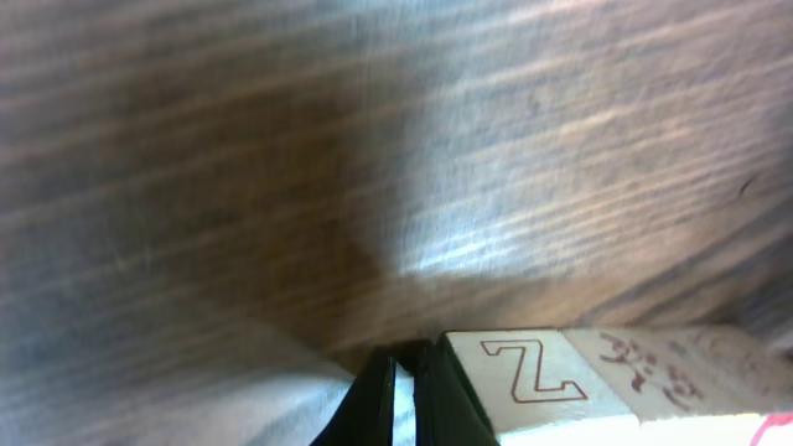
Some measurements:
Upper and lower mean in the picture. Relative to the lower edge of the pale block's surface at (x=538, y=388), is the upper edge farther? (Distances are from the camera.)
yes
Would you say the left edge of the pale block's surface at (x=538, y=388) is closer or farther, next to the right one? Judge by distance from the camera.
closer
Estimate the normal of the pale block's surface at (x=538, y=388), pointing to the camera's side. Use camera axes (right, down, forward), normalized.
[0.11, -0.92, -0.37]
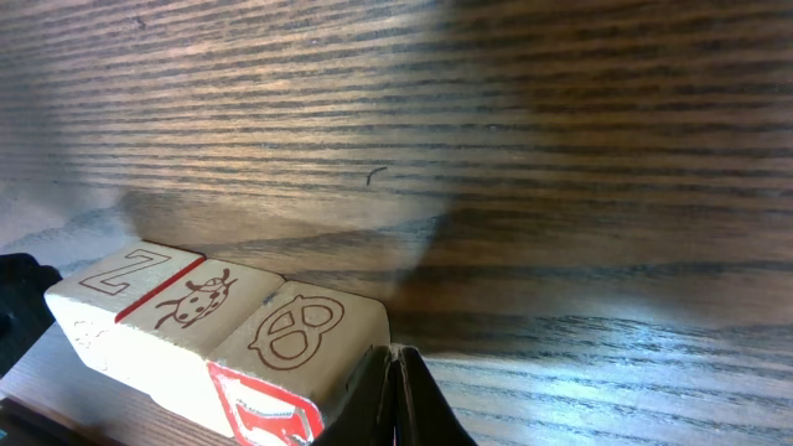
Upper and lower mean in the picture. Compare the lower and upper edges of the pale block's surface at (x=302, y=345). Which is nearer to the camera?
the lower edge
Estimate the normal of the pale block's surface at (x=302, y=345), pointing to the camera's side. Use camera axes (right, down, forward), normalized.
[-0.06, -0.86, -0.51]
